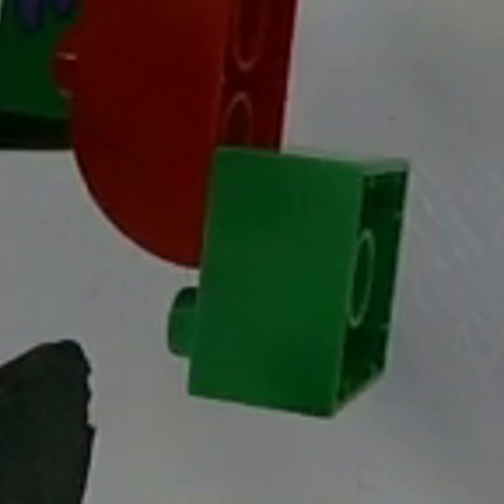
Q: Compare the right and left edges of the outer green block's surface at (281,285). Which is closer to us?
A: The right edge.
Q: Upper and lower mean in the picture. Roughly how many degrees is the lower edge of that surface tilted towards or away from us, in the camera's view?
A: Away from us by 5 degrees.
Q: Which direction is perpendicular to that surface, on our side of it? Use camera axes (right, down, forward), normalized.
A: [-0.27, 0.06, -0.96]
